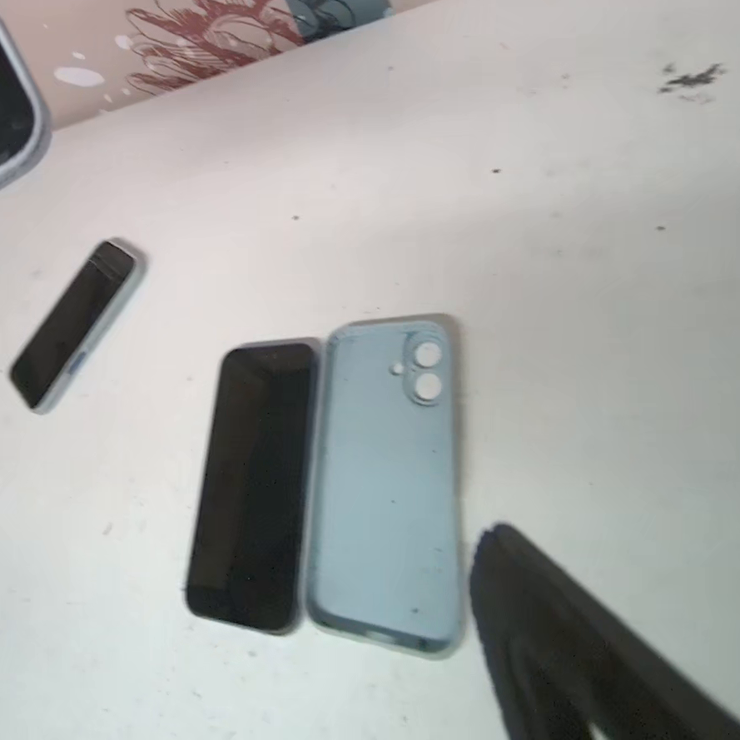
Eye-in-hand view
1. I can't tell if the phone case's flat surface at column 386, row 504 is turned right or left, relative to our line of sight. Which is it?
Left.
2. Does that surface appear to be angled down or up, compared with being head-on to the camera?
Up.
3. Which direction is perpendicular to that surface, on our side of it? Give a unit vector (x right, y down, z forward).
x=-0.33, y=-0.37, z=-0.87
